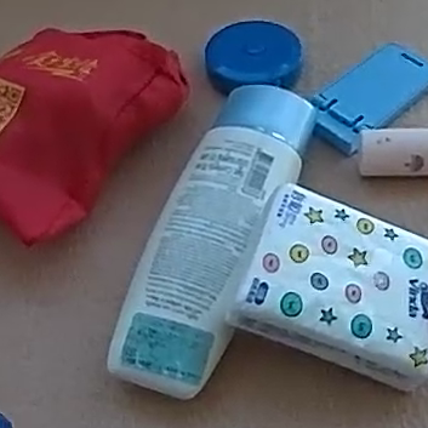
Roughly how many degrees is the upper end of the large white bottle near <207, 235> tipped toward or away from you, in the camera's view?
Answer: Away from me by 29 degrees
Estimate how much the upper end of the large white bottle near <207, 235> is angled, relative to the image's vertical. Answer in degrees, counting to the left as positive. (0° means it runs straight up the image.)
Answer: -24
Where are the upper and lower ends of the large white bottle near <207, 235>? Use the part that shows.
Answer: <275, 84> and <143, 388>
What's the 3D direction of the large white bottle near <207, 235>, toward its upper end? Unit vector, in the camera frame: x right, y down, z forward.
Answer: x=0.36, y=-0.80, z=0.48
